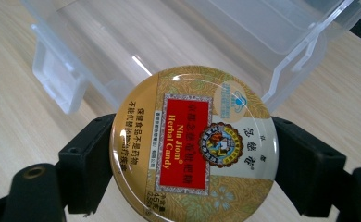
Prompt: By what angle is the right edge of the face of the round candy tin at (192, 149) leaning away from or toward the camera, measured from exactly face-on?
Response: 5° away

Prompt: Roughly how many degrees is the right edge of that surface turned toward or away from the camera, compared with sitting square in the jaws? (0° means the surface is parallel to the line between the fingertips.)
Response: 2° toward

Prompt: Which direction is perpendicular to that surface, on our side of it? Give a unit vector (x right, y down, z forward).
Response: (0.03, -0.26, -0.97)

